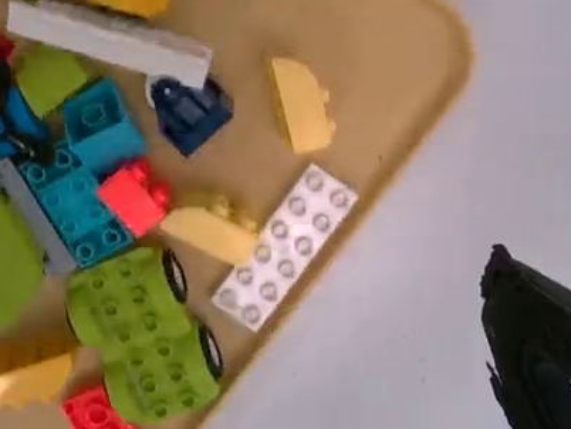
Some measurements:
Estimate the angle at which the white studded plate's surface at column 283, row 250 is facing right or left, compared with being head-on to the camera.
right by 4 deg

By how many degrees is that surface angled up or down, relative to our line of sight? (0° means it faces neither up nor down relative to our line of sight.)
down by 20 deg

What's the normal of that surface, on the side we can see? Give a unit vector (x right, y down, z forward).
x=0.08, y=0.29, z=-0.95

